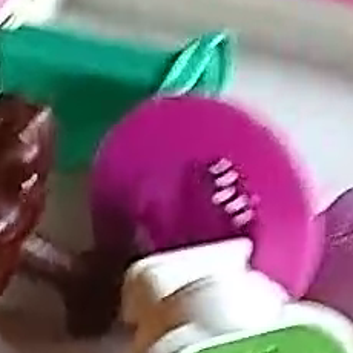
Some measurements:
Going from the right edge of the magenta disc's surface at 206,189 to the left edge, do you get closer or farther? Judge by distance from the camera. farther
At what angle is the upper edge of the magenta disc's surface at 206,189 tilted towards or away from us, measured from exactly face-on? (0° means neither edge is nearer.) 2 deg towards
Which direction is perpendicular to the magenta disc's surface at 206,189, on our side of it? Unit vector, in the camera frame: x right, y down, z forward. (-0.36, 0.01, -0.93)
